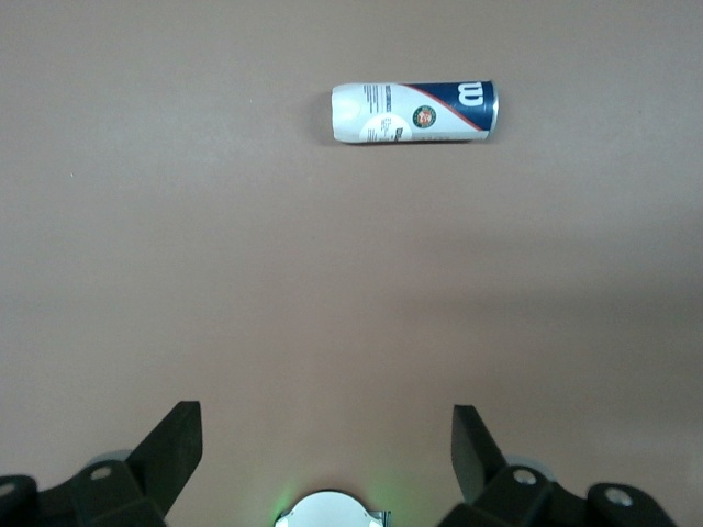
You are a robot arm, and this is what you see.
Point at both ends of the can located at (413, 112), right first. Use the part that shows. (498, 110) and (332, 114)
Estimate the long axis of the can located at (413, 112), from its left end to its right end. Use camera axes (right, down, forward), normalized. [1.00, -0.02, -0.02]
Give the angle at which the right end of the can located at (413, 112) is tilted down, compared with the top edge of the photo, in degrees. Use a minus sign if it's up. -1
